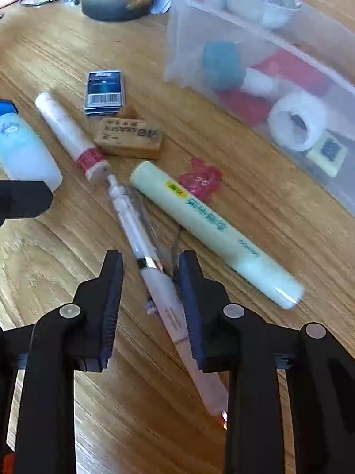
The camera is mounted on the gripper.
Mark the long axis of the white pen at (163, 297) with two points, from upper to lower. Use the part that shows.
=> (111, 174) and (219, 416)
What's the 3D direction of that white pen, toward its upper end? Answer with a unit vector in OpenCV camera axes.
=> (-0.42, -0.87, 0.26)
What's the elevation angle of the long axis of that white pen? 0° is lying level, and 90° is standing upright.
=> 2 degrees
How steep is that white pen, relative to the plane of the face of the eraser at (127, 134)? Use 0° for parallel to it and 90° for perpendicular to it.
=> 2 degrees
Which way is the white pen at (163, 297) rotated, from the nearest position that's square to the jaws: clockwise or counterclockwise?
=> CCW
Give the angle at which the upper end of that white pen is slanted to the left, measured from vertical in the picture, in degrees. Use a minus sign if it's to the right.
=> 24
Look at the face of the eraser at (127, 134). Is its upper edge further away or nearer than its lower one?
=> further away
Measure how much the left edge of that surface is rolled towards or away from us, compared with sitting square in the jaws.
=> towards by 3 degrees
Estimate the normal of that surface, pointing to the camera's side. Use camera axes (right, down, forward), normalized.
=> (0.15, -0.39, -0.91)
